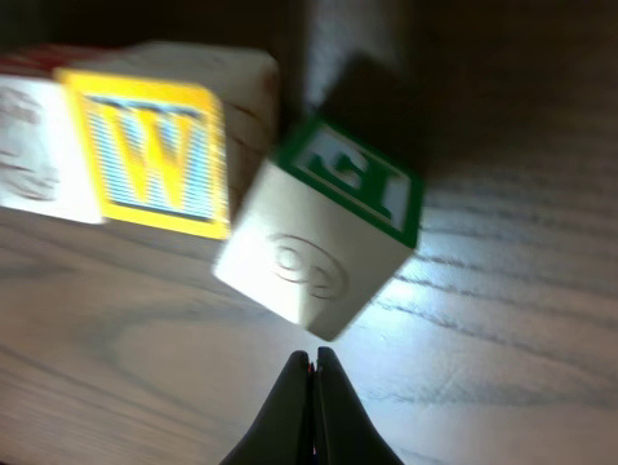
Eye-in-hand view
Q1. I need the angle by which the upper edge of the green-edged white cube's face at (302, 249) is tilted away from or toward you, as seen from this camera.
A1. 31° toward me.

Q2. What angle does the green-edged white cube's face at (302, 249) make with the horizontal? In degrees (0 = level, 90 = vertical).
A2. 5°.

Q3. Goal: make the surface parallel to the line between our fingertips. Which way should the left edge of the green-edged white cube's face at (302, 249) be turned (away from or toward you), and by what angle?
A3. Turn it 14° toward me.

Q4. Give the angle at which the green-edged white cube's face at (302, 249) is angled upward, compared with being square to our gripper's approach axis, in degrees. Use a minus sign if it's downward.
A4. -4

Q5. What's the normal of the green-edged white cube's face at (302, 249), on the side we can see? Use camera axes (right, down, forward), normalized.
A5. x=-0.24, y=0.47, z=-0.85

